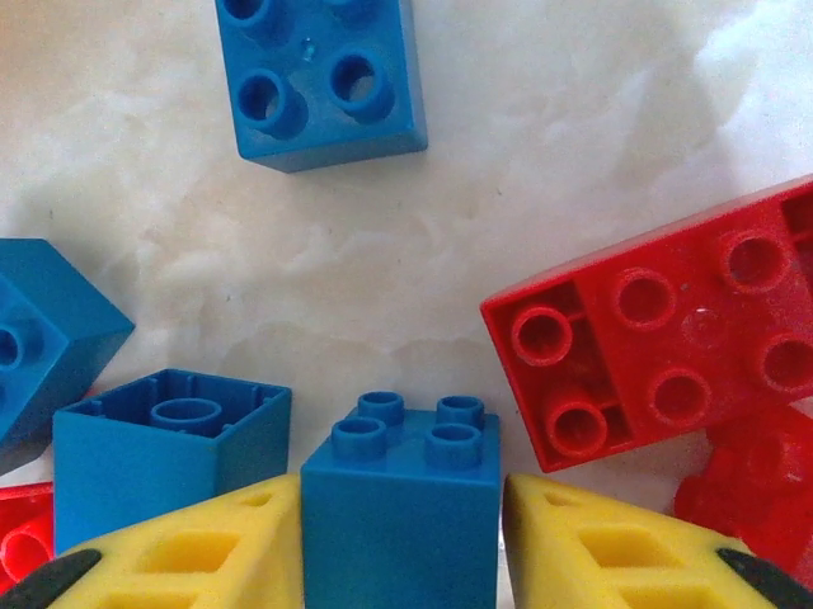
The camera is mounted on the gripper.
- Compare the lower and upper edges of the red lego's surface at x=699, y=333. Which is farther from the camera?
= lower
